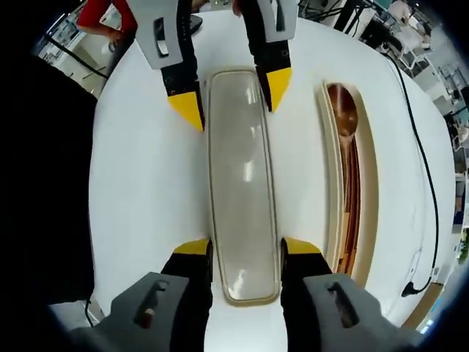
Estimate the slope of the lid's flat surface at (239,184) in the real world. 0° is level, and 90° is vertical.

2 deg

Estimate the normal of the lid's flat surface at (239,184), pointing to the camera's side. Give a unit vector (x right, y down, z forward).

(-0.03, -0.09, -1.00)

